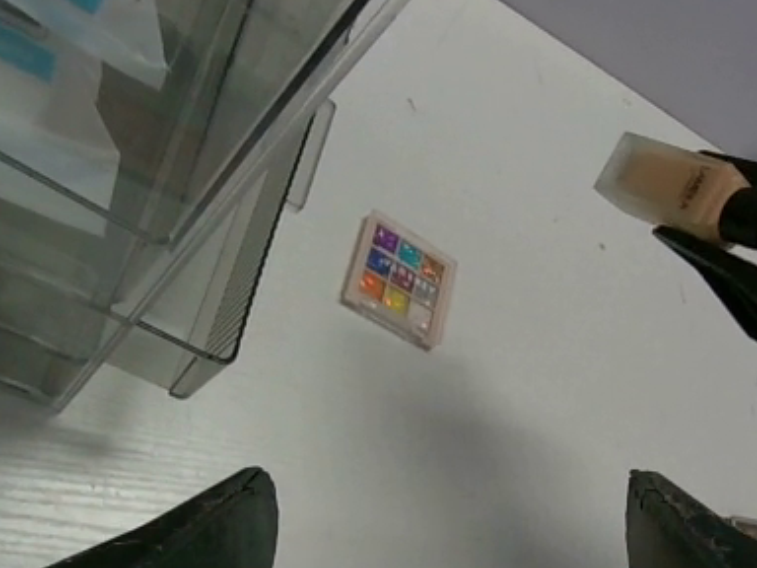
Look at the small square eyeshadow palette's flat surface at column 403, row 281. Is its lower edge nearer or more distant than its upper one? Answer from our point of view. nearer
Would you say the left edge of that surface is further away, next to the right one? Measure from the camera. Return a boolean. false
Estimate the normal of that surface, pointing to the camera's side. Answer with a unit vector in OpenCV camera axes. (0.55, -0.39, -0.74)
